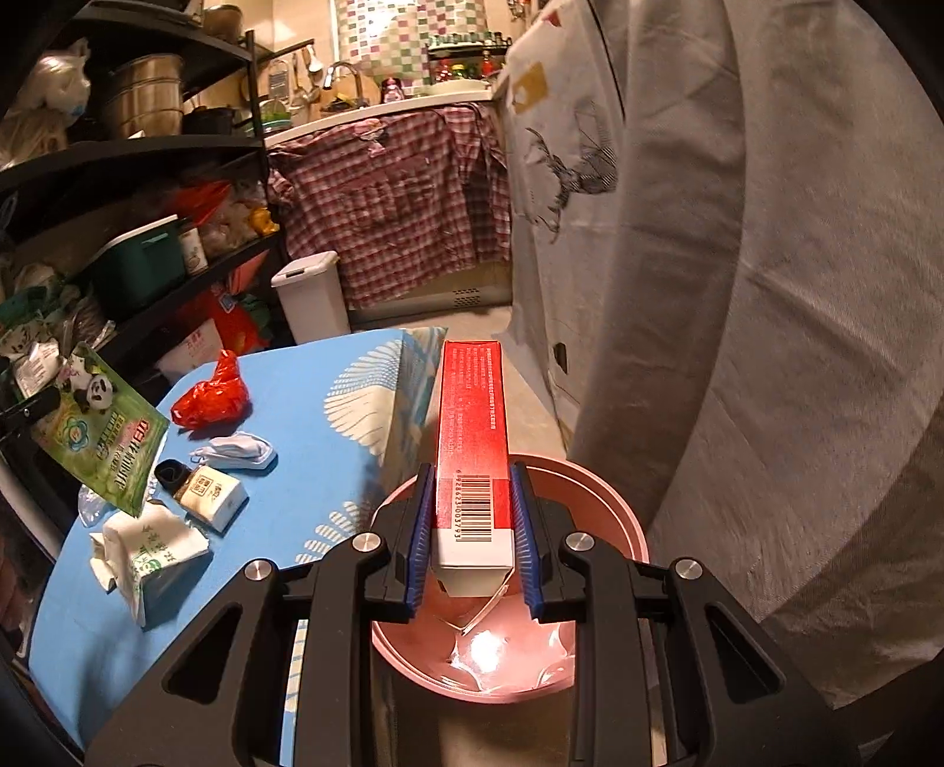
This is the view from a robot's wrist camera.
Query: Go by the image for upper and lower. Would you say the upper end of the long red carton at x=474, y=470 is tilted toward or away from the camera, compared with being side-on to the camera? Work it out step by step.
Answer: Ends: upper x=469, y=341; lower x=478, y=597
Axis, lower to upper (right, down, forward): (-0.03, -0.75, 0.66)
Result: away
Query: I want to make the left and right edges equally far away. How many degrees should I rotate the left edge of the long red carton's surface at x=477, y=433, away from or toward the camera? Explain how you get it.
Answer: Normal (right, down, forward): (-0.01, -0.68, -0.73)
Result: 0 degrees
